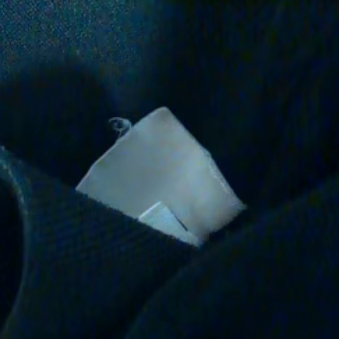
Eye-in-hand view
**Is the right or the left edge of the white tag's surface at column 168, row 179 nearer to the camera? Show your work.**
Normal (right, down, forward): x=0.18, y=0.11, z=-0.98
Result: left

